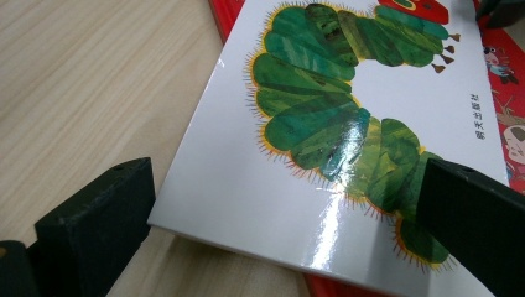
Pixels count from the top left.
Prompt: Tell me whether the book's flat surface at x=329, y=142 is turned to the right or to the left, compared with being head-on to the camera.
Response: right

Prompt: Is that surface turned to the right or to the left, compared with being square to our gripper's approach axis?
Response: right

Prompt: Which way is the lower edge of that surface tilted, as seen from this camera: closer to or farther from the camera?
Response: closer

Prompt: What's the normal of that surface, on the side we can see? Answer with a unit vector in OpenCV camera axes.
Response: [0.14, -0.43, -0.89]

